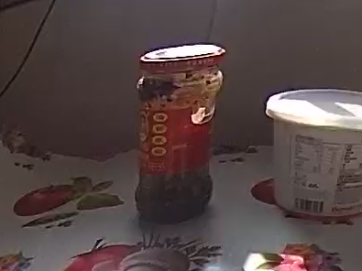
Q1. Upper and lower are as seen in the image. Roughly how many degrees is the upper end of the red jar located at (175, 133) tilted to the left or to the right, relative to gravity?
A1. 0°

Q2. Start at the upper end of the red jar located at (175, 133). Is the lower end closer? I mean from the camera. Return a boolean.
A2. False

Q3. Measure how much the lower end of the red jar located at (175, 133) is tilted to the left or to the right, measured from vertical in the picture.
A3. To the left by 3°

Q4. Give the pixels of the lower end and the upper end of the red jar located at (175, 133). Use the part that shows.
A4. (174, 222) and (183, 45)

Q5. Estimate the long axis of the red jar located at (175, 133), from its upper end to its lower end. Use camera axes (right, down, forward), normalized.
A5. [0.03, 0.96, 0.28]

